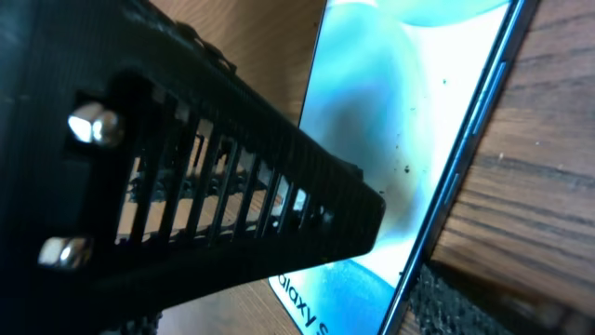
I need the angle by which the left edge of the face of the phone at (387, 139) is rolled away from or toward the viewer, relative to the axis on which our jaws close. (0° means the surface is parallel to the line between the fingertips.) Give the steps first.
Normal (right, down, forward): x=-0.81, y=-0.01, z=-0.59
Line between the fingertips: x=1.00, y=0.01, z=0.00
Result: 54° away
